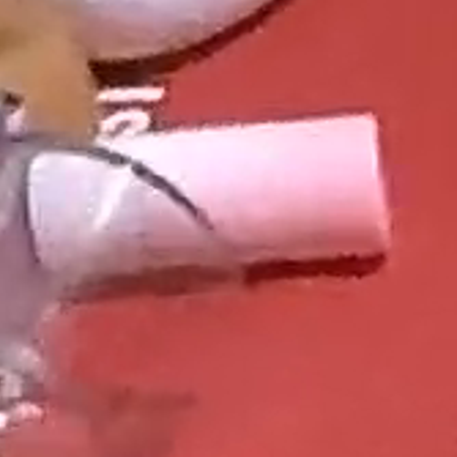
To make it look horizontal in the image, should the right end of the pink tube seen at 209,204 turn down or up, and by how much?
turn it 7 degrees down
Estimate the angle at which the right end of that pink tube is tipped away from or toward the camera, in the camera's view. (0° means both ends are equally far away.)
7 degrees toward
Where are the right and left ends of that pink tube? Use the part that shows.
388,184 and 30,228
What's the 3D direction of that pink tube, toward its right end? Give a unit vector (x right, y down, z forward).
x=0.98, y=-0.13, z=-0.11
